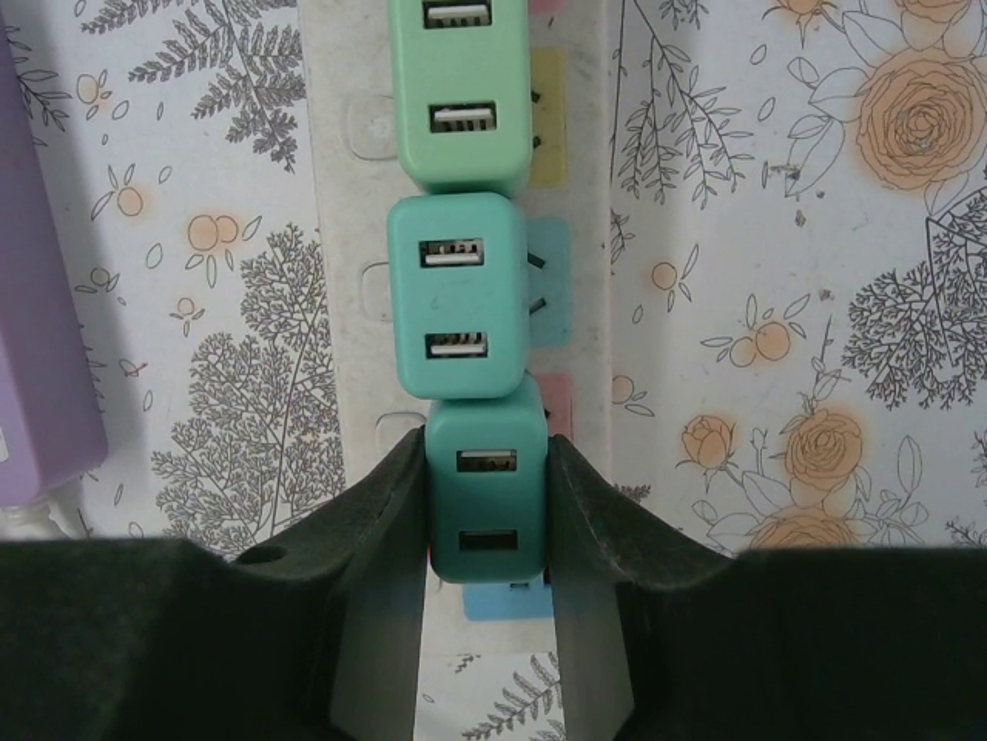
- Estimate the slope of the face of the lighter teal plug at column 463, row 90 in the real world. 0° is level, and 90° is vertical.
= 3°
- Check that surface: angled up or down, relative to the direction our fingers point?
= Up
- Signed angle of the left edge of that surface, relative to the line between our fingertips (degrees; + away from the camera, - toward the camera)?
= 3
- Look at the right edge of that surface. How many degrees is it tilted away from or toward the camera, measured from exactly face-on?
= Toward by 7°
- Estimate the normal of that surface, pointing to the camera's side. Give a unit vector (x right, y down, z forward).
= (-0.07, 0.19, -0.98)
